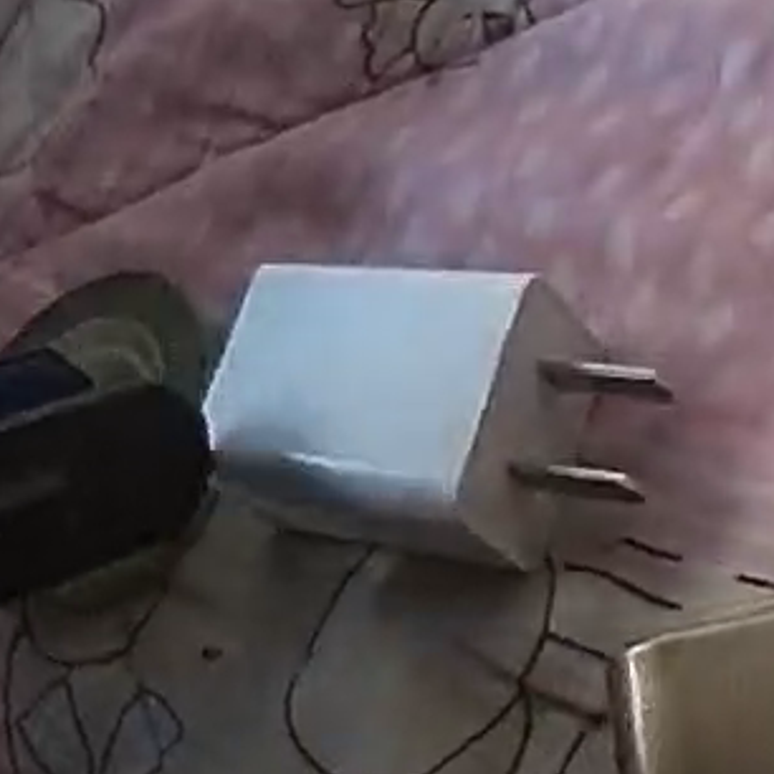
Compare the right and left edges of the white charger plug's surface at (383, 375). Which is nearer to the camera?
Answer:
Right
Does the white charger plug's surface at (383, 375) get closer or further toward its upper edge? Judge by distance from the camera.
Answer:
Further
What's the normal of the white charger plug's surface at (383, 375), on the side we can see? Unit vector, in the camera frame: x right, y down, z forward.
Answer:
x=-0.52, y=-0.41, z=-0.75
